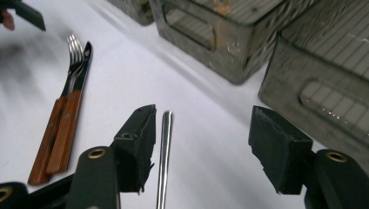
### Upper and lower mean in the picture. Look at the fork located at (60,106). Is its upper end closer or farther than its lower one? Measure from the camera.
Farther

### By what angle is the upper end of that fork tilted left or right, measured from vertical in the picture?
19° right

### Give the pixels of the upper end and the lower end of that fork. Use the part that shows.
(84,38) and (32,185)

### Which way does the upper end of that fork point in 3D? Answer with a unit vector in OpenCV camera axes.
(-0.12, -0.79, 0.61)

